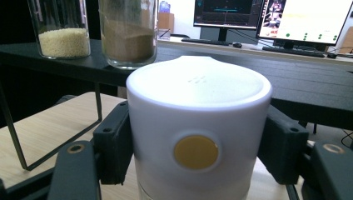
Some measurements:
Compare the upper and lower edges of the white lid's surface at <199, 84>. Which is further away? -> The upper edge
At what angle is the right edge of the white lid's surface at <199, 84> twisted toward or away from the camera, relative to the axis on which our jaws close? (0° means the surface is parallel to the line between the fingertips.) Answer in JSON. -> {"direction": "away", "degrees": 1}
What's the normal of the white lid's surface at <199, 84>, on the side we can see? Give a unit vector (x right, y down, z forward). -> (0.02, -0.87, -0.49)
